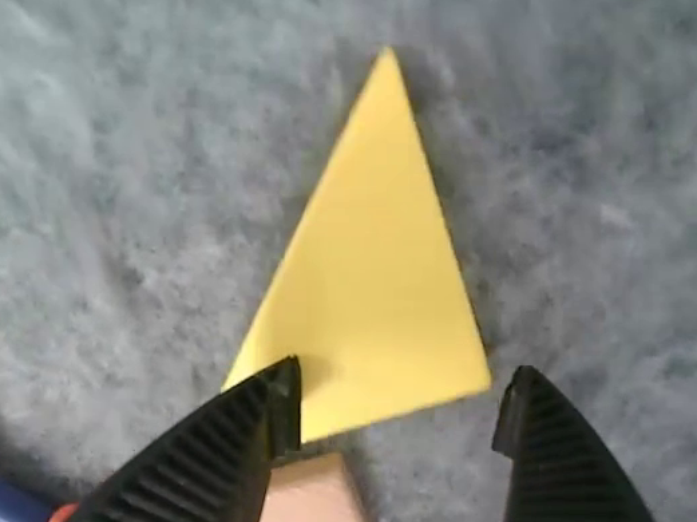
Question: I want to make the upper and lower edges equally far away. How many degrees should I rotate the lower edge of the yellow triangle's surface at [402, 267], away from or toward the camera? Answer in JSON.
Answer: {"turn": "toward", "degrees": 16}

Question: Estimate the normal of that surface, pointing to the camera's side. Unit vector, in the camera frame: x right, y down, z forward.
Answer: [0.00, 0.26, -0.97]

